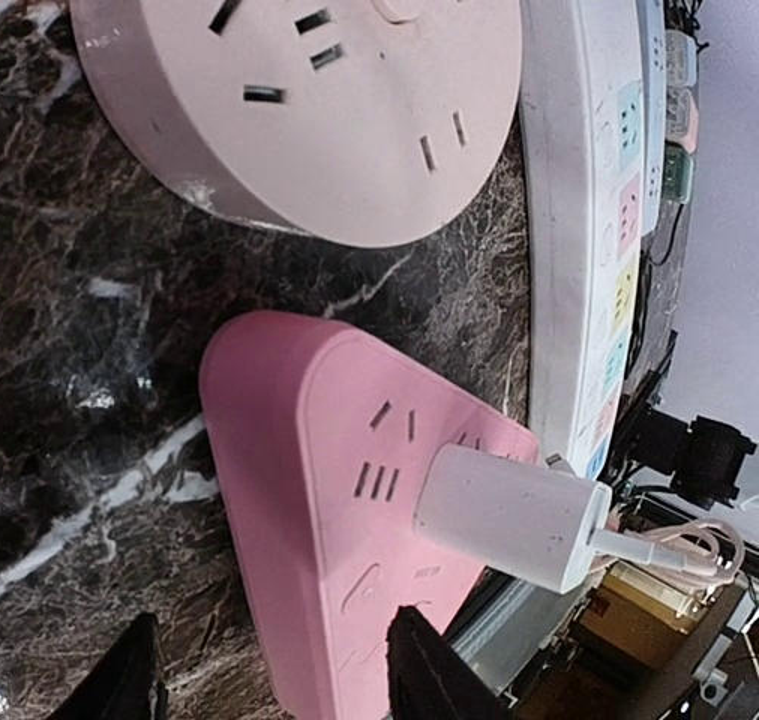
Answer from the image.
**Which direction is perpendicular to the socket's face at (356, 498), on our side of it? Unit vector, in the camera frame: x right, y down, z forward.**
x=0.79, y=0.16, z=-0.59

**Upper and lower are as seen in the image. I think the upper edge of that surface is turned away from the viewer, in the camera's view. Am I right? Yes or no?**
no

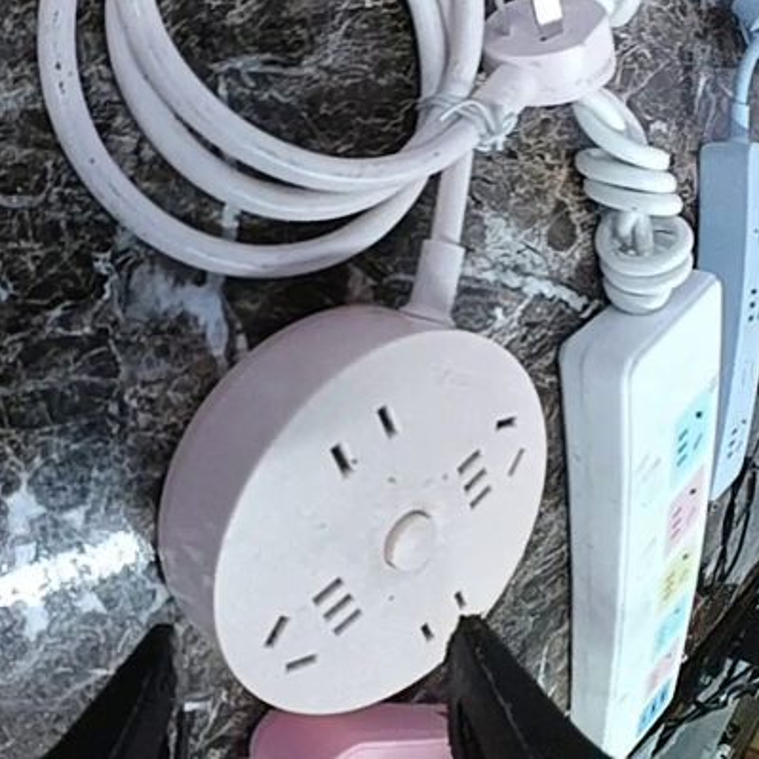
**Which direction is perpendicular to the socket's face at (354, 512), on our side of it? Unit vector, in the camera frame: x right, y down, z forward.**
x=0.63, y=0.26, z=-0.73

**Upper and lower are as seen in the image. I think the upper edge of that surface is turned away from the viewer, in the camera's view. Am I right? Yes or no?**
no

